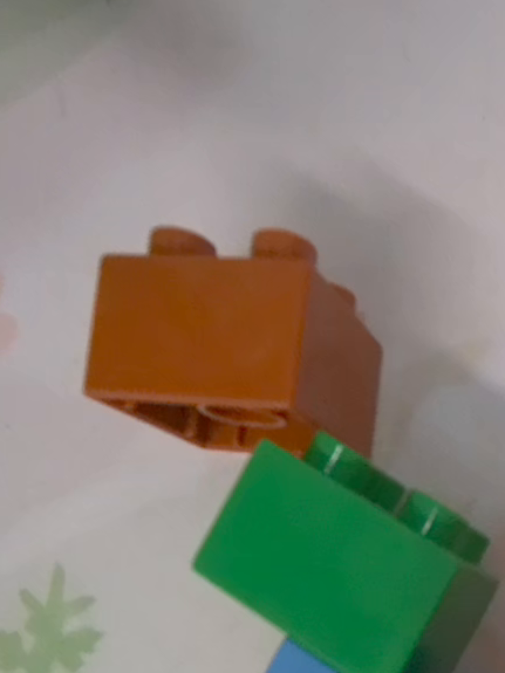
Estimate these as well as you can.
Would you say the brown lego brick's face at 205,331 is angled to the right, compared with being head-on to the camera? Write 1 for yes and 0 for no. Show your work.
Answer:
Normal (right, down, forward): x=-0.47, y=-0.31, z=-0.83
Result: 0
